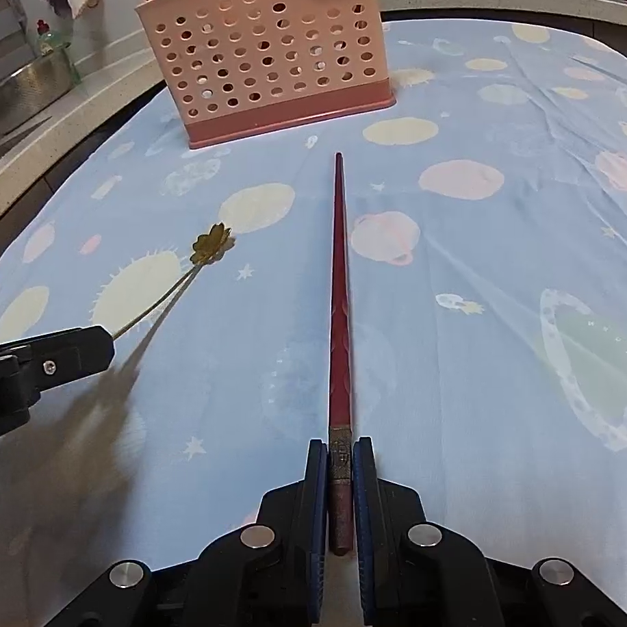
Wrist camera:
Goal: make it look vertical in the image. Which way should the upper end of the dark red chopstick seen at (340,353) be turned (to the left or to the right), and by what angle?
0°
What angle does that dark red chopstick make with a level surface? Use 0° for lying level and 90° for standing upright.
4°
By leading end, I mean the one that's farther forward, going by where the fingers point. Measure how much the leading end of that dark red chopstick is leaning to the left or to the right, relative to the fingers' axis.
1° left
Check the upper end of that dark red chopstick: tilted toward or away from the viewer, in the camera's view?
away
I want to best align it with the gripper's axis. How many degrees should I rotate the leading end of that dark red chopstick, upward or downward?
turn it 34° down
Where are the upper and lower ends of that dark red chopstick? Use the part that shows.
(339,152) and (341,554)
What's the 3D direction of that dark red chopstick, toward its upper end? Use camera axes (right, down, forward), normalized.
x=0.04, y=-0.70, z=0.71
